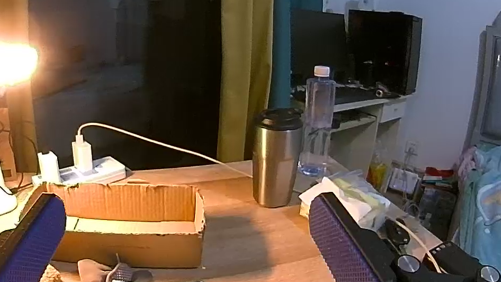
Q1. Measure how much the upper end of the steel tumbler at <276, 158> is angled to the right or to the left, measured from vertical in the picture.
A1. Right by 7°.

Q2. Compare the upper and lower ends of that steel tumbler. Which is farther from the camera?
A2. Lower.

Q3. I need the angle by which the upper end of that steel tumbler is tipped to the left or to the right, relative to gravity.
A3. 0°.

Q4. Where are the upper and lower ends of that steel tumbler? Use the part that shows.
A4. <281, 108> and <269, 207>

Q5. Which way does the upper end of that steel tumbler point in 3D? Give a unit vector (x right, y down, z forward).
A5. (0.07, -0.92, -0.38)

